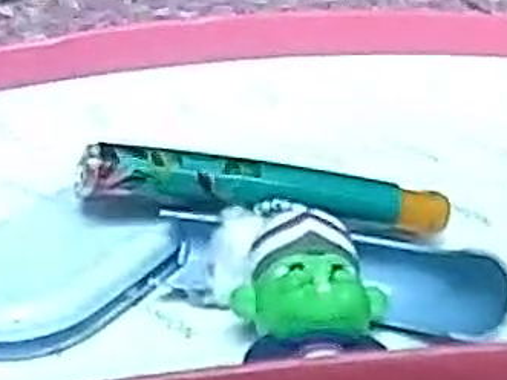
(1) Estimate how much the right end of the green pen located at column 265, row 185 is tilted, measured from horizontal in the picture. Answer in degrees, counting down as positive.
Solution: 7
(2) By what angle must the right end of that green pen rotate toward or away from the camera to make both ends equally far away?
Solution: Turn it 17° toward the camera
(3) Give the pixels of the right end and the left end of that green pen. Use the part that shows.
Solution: column 449, row 216 and column 79, row 168
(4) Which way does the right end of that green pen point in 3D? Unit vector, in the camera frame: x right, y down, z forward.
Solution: (0.95, 0.13, 0.27)
